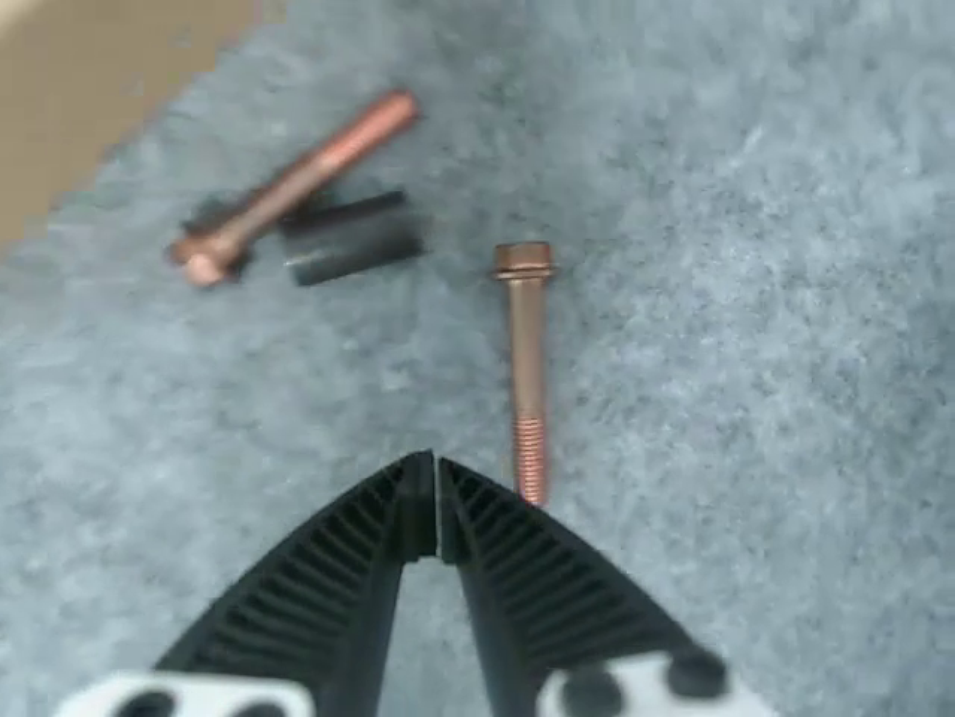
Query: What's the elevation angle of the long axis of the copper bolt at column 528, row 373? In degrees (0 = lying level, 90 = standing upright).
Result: 4 degrees
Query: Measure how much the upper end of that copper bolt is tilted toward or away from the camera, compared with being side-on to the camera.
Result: toward the camera by 11 degrees
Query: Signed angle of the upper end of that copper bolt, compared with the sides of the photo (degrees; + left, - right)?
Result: 1
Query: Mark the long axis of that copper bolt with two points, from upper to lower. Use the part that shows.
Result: column 526, row 242 and column 530, row 505
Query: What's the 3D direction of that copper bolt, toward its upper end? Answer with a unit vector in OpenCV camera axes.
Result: [-0.03, -0.99, -0.16]
